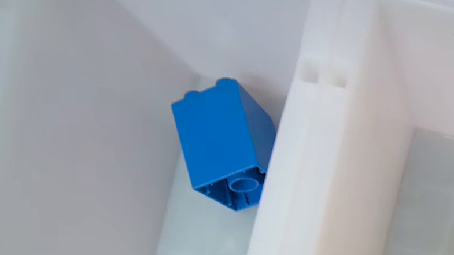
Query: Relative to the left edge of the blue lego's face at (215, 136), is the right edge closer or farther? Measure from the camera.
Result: Closer.
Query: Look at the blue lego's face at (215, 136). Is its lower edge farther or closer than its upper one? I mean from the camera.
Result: Closer.
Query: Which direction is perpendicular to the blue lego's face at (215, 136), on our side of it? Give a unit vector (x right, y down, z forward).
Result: [-0.51, -0.40, -0.76]
